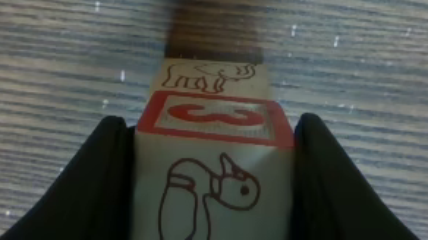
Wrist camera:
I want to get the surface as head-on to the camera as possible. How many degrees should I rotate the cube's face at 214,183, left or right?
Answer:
turn it 1° right
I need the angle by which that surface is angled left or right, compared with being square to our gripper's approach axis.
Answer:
4° left
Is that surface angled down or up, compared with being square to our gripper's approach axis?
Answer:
up
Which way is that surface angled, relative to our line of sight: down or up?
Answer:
down
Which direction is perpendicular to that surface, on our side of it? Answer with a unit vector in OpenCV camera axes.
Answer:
(-0.02, 0.21, -0.98)
